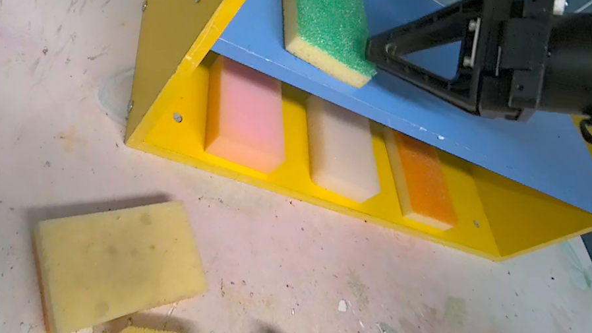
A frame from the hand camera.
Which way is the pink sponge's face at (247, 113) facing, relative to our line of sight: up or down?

Up.

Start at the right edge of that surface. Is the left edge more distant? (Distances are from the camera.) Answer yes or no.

No.

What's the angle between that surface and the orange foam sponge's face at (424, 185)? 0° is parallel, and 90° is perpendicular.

4 degrees.

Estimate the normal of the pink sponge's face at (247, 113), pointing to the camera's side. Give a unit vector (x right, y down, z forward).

(0.58, -0.44, -0.69)

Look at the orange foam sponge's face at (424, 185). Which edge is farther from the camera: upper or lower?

The upper edge.

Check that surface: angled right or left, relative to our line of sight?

Right.

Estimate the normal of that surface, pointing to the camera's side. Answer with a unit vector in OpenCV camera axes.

(0.55, -0.41, -0.73)

